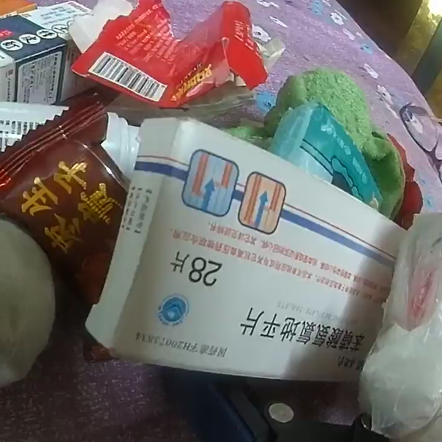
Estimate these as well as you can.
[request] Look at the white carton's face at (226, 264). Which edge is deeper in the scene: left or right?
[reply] Right
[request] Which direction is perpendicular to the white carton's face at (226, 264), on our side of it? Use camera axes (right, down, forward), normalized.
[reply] x=0.49, y=0.13, z=-0.86
